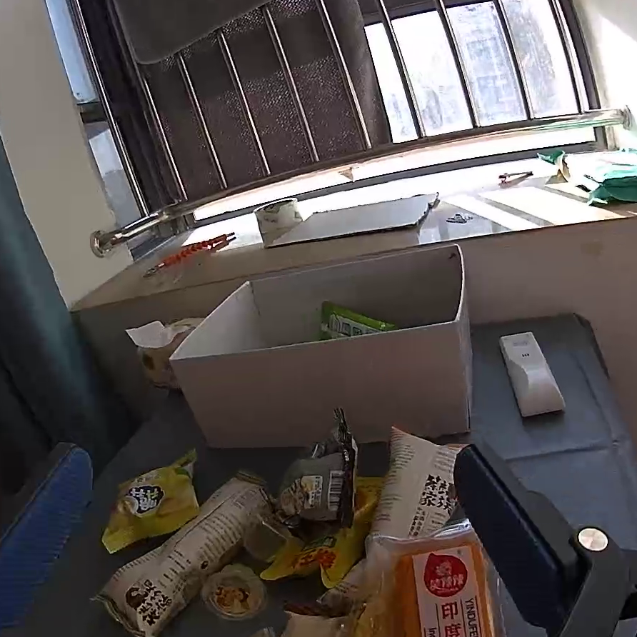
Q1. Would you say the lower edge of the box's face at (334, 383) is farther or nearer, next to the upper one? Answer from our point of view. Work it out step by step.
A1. Normal (right, down, forward): [-0.19, 0.45, -0.87]
Result: Farther

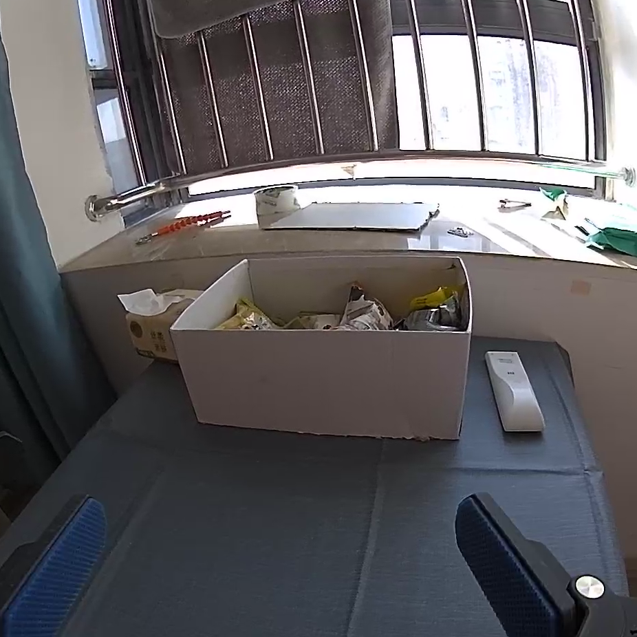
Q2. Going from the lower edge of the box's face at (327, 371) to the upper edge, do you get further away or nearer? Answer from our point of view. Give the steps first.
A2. Normal (right, down, forward): [-0.19, 0.45, -0.87]
Result: Nearer

